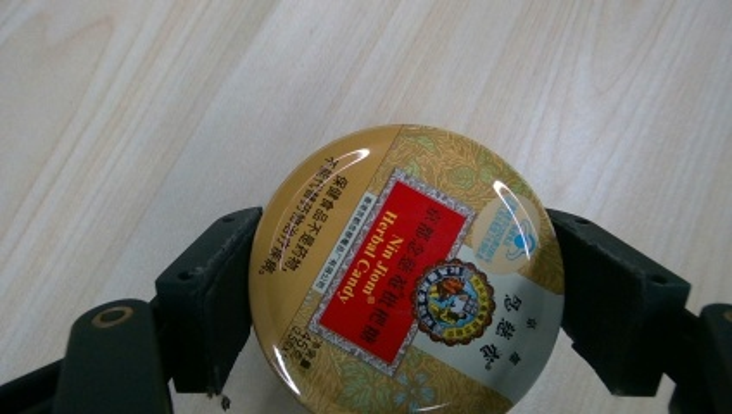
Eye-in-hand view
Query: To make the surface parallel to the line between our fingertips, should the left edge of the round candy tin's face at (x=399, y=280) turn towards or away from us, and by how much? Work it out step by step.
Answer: Normal (right, down, forward): [0.00, -0.11, -0.99]
Line between the fingertips: [1.00, 0.00, 0.00]
Result: 0°
